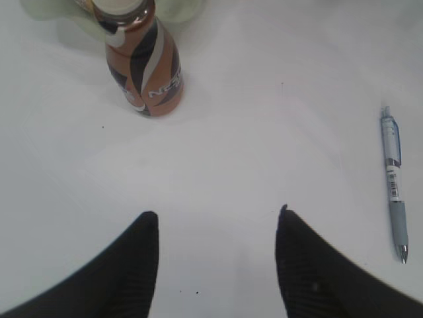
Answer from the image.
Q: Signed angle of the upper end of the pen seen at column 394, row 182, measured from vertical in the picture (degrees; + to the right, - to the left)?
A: -6
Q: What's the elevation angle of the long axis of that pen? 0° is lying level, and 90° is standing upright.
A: 0 deg.
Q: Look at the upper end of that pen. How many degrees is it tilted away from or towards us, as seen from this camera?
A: Away by 8 deg.
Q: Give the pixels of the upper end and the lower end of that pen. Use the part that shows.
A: column 387, row 106 and column 402, row 263
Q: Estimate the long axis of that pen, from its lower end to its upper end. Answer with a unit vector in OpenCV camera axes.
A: [0.03, -0.98, 0.20]
